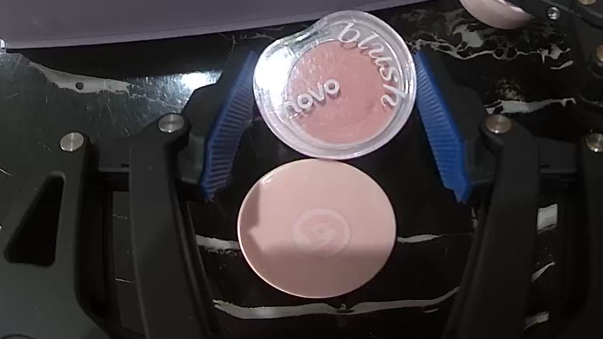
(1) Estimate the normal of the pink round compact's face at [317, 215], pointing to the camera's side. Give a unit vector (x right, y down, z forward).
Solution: [0.13, -0.01, -0.99]
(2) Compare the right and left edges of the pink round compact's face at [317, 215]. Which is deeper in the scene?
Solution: Right
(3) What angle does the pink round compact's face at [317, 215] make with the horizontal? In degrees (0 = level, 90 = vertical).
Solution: 4 degrees
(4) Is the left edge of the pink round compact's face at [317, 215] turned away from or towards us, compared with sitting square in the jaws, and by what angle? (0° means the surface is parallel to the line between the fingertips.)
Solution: 12 degrees towards
